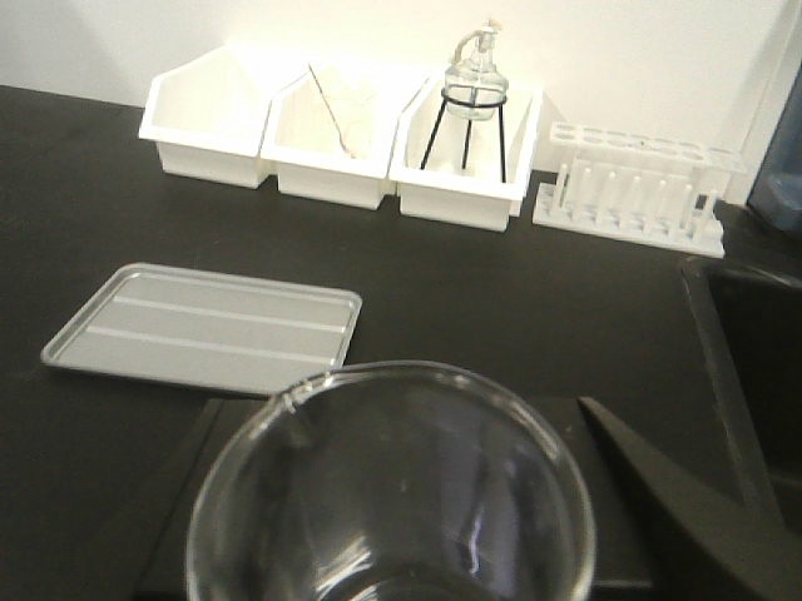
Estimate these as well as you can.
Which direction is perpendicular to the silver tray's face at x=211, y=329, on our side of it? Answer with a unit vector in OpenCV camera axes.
[0.07, -0.81, -0.58]
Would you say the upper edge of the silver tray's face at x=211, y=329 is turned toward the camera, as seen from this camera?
No.
